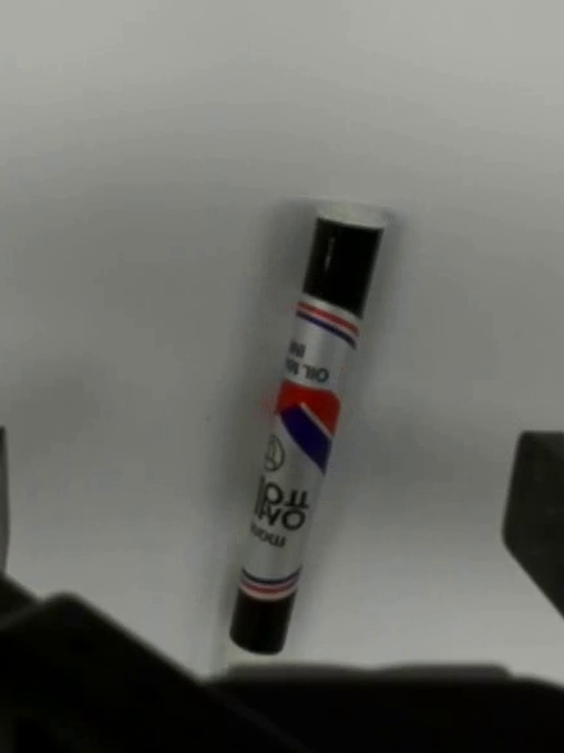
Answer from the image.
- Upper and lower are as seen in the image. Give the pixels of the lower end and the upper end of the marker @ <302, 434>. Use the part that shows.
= <247, 667> and <355, 204>
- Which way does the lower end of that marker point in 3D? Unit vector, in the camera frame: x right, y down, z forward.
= [-0.21, 0.95, 0.24]
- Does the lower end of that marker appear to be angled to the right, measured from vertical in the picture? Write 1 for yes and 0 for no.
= 0
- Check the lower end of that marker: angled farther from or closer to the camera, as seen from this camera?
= farther
